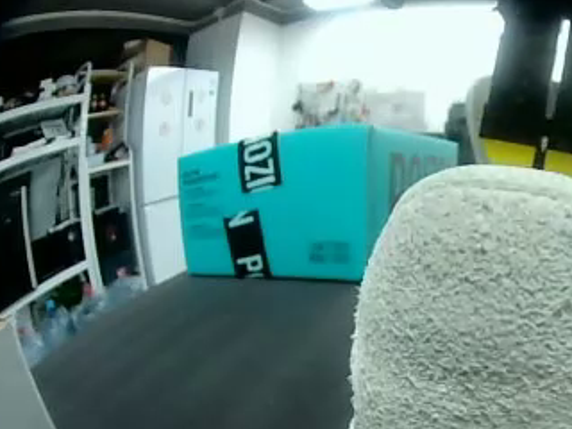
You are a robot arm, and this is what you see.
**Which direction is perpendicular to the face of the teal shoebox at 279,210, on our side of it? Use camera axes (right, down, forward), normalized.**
x=-0.57, y=0.16, z=-0.81

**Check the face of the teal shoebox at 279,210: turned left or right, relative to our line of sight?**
Left

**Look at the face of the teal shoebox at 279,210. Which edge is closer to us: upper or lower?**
Upper

